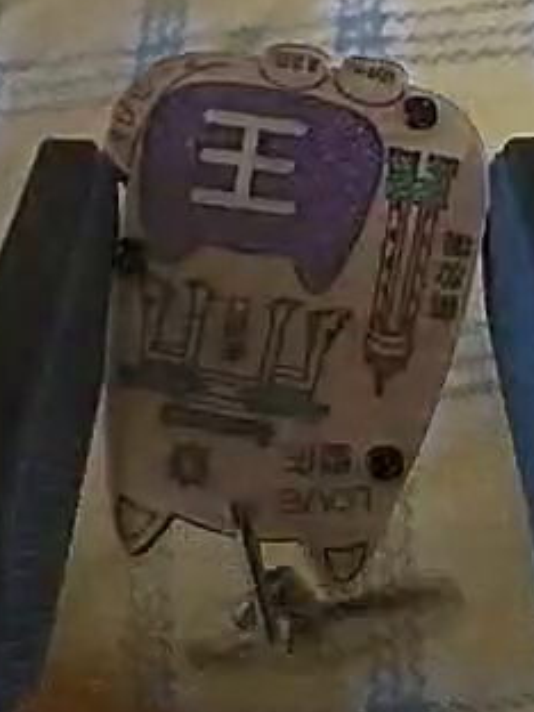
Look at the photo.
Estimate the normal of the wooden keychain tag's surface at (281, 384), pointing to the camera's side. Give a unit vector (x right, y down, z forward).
(0.03, 0.23, -0.97)
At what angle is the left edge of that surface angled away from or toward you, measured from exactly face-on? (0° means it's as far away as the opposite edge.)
toward by 2°
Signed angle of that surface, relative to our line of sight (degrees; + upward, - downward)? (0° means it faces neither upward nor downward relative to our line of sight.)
-15
